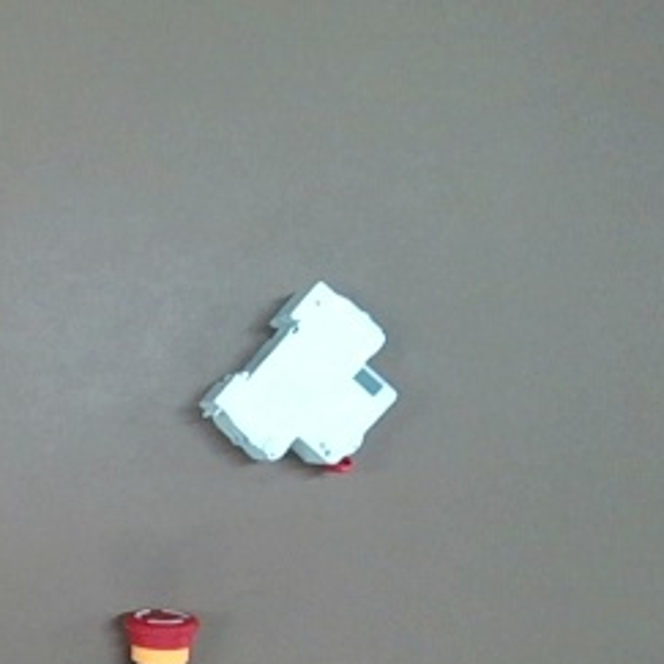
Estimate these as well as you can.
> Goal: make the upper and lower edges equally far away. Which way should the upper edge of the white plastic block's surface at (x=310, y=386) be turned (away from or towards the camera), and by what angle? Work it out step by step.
Normal (right, down, forward): (0.29, -0.08, -0.95)
Result: Turn it towards the camera by 2 degrees.
